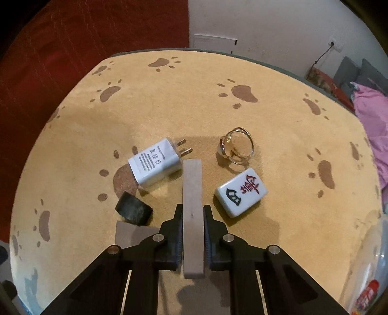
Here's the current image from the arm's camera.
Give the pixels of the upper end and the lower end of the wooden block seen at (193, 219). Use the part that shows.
(193, 159) and (193, 278)
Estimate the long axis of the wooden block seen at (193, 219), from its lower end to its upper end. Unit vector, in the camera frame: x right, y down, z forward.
[0.00, -0.92, 0.40]
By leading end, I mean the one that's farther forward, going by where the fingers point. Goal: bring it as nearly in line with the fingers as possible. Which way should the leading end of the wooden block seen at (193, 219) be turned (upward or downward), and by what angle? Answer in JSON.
{"turn": "down", "degrees": 57}
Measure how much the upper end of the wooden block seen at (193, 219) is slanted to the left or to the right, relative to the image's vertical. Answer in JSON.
{"direction": "none", "degrees": 0}
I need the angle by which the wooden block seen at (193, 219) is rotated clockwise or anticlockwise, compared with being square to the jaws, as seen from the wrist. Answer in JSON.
{"direction": "none", "degrees": 0}
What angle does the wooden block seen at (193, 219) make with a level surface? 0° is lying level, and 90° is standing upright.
4 degrees
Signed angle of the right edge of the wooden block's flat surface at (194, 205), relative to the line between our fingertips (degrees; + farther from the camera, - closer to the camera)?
1
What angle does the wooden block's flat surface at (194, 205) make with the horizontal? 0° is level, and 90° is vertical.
3 degrees
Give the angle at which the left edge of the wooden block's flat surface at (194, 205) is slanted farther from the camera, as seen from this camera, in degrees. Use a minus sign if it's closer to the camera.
-1
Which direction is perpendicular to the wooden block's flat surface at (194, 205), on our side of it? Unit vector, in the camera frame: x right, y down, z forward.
[0.01, -0.41, -0.91]
